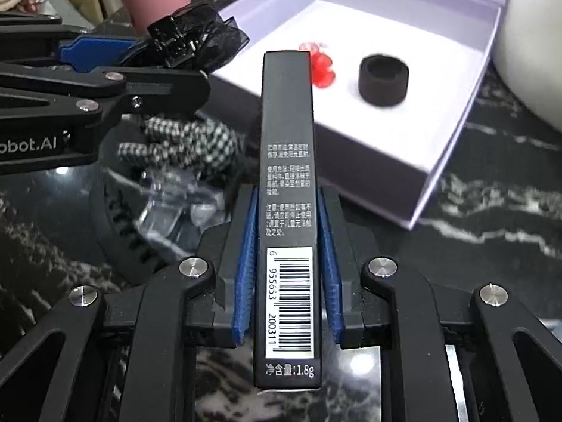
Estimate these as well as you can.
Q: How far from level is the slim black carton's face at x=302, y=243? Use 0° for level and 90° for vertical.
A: 11°.
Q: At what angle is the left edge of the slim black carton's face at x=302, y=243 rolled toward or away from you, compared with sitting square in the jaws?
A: 2° away.
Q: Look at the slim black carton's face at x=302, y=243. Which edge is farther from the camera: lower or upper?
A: Upper.
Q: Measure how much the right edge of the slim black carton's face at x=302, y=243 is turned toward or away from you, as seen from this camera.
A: 0°.
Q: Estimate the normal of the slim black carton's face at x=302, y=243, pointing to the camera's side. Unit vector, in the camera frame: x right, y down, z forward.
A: (-0.05, -0.32, -0.94)
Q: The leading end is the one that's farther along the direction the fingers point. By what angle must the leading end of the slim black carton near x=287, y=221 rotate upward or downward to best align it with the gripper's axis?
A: Turn it 38° down.
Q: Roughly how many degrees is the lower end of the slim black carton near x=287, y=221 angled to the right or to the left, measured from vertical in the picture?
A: 1° right.
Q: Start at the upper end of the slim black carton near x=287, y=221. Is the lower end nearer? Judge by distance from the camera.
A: Yep.
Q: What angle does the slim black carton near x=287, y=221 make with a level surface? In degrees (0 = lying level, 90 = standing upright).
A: 10°.
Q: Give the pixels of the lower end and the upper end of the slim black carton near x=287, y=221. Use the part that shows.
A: x=290, y=389 and x=285, y=50
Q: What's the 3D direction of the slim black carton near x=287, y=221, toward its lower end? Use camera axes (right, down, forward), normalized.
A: (0.00, 0.94, -0.33)
